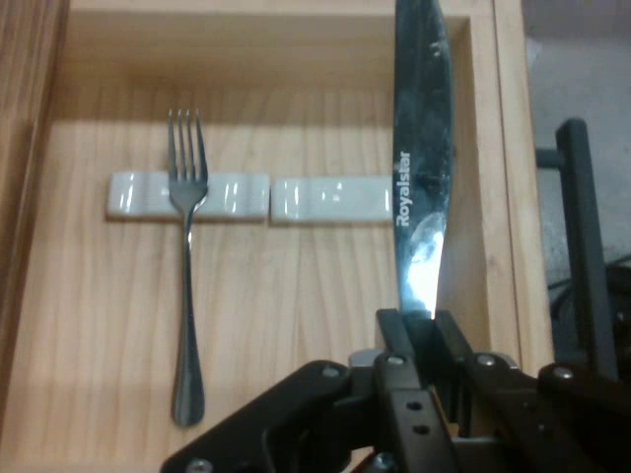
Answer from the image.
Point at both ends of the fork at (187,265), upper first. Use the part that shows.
(187,110) and (187,426)
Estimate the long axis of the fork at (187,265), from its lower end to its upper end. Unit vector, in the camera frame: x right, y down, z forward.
x=-0.06, y=-0.97, z=0.25
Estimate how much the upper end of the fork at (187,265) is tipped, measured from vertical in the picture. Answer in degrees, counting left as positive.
0
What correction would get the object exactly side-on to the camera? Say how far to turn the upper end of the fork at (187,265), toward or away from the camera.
Turn it toward the camera by 13°
